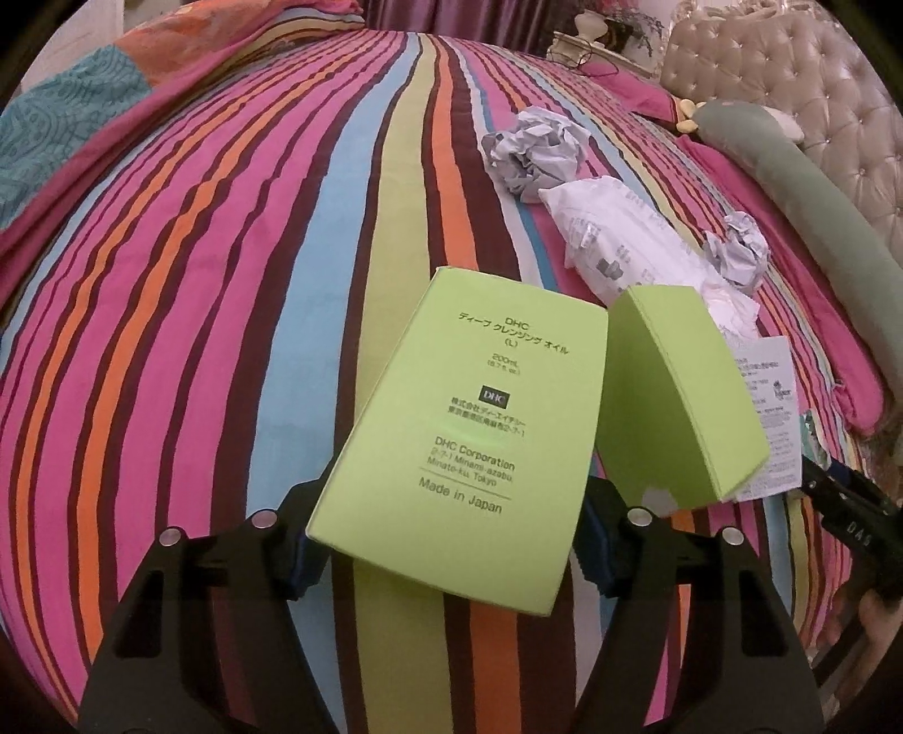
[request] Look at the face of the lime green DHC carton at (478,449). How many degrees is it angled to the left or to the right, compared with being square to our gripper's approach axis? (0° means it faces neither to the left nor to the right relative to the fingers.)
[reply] 1° to the right
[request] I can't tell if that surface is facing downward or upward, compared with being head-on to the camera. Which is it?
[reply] upward
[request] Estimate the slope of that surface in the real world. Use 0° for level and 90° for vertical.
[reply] 10°
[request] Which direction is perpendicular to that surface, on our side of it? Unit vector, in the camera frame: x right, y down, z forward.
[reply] [0.03, -0.50, -0.86]
